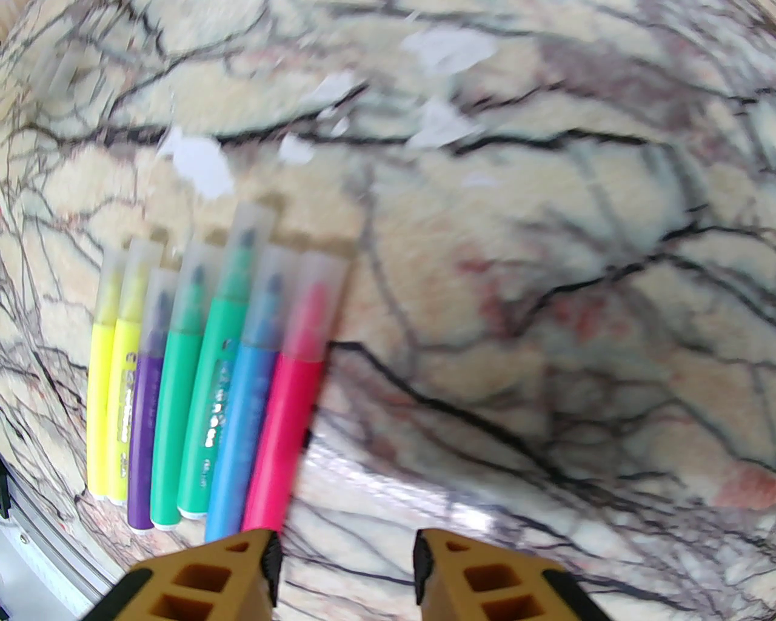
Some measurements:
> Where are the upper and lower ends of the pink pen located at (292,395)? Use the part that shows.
(327,253) and (261,535)
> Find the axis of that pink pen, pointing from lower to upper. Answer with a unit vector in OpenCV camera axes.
x=0.25, y=-0.97, z=-0.02
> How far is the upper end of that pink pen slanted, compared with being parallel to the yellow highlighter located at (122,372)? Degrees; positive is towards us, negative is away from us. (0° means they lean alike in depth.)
0
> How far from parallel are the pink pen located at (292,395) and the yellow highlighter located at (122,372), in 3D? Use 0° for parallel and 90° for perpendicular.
1 deg
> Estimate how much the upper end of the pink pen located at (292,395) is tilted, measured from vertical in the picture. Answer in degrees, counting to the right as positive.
13
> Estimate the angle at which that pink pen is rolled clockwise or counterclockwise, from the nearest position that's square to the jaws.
Clockwise by 16 deg
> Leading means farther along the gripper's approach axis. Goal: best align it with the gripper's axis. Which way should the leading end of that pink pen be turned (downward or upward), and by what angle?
Turn it downward by 66 deg
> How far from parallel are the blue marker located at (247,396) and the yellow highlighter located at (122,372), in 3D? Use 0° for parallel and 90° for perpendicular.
2 deg
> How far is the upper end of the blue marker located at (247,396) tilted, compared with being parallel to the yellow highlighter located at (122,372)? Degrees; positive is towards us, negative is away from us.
1
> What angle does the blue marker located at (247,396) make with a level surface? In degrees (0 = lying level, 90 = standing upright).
2 deg
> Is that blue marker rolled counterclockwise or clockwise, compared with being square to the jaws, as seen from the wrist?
Clockwise
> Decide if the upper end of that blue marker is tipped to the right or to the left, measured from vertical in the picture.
To the right
